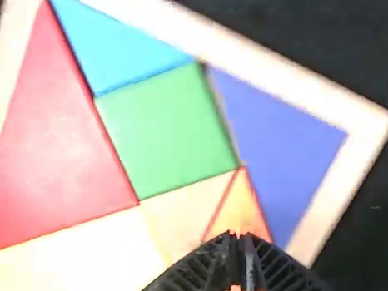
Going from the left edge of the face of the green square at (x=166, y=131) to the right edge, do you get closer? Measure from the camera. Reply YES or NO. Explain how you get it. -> Normal (right, down, forward): x=-0.21, y=0.16, z=-0.97
Result: YES
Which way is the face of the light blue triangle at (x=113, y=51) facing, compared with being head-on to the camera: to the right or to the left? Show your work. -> Normal (right, down, forward): x=-0.21, y=0.15, z=-0.97
Result: Left
